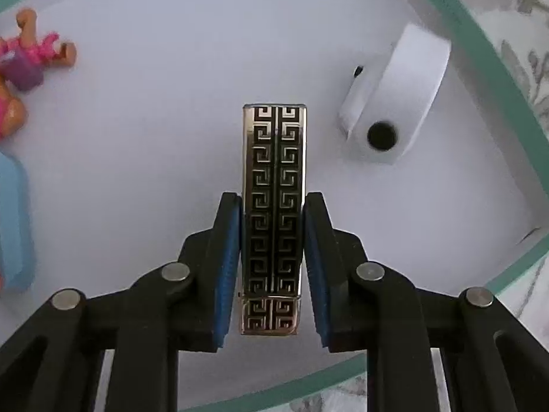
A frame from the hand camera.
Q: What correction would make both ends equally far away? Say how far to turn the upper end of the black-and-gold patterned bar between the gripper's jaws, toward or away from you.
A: Turn it away from me by 11°
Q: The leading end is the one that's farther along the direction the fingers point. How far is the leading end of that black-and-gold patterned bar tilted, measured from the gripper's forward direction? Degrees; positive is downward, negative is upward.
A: -67
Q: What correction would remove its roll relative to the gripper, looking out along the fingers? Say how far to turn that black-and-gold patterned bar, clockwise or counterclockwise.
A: Turn it counterclockwise by 2°
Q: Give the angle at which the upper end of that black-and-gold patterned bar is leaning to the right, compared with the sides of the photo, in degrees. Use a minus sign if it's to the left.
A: 2
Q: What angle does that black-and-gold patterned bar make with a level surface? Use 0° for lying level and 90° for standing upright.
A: 15°
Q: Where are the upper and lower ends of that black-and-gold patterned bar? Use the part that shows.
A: <276, 103> and <268, 336>
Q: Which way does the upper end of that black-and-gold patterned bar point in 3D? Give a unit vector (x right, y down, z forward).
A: x=0.03, y=-0.99, z=-0.13
